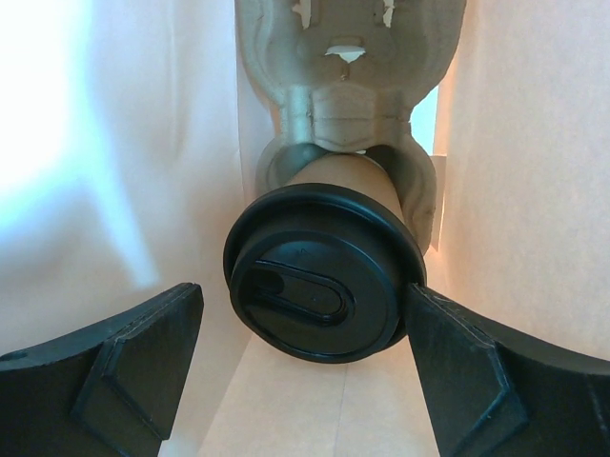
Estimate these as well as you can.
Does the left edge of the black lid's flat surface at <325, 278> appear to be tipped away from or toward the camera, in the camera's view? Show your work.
Normal (right, down, forward): (-0.27, 0.44, -0.86)
Result: away
